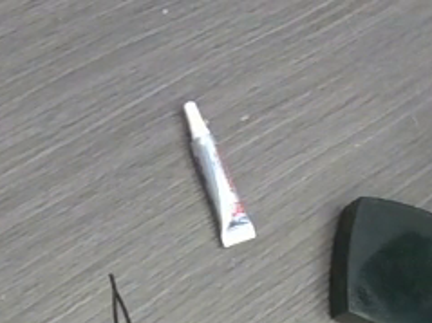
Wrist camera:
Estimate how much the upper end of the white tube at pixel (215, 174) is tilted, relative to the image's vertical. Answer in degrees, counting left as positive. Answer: 21
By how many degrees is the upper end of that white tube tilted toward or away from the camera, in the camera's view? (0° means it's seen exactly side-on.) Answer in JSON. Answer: {"direction": "away", "degrees": 11}
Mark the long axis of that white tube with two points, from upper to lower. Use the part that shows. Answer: (187, 102) and (240, 243)
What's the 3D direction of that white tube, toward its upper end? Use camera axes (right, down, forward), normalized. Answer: (-0.36, -0.91, 0.20)
